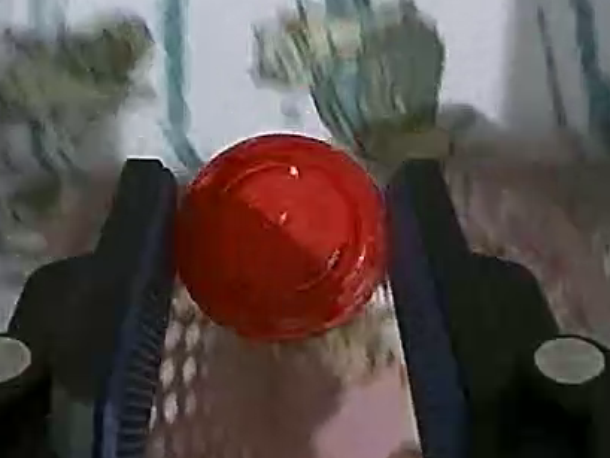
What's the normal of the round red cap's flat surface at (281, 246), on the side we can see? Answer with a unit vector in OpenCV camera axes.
x=-0.09, y=-0.01, z=-1.00
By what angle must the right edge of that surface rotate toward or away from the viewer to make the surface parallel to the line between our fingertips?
turn it away from the viewer by 7 degrees
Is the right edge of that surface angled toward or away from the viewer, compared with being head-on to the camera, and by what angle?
toward by 7 degrees
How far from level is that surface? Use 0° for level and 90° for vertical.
14 degrees
